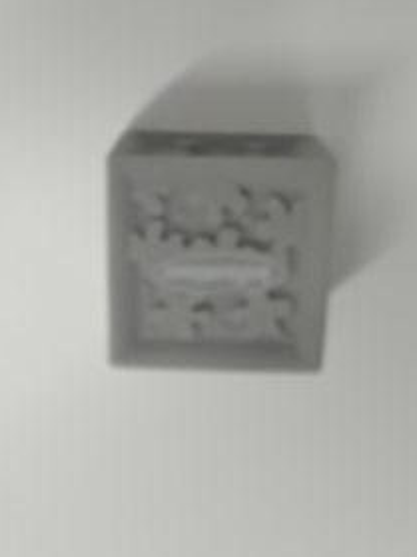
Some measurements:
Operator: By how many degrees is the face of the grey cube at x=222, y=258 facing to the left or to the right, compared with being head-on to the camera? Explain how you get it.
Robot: Normal (right, down, forward): [0.01, 0.23, -0.97]
Result: 2 degrees to the right.
